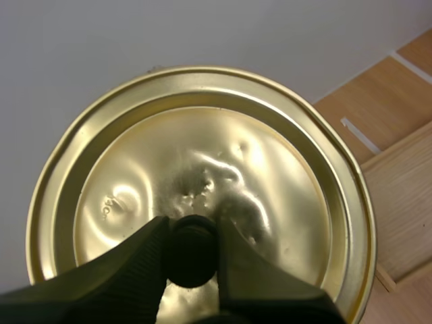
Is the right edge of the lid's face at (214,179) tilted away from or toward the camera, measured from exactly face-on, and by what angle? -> Toward the camera by 5°
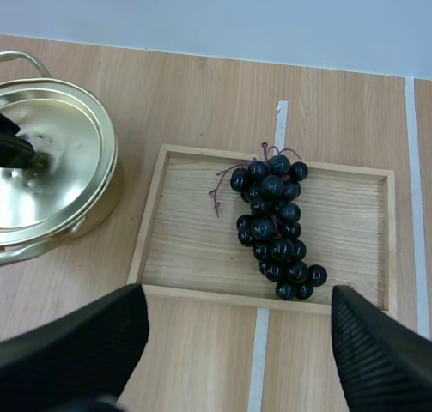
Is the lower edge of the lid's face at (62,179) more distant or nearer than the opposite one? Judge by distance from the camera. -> Nearer
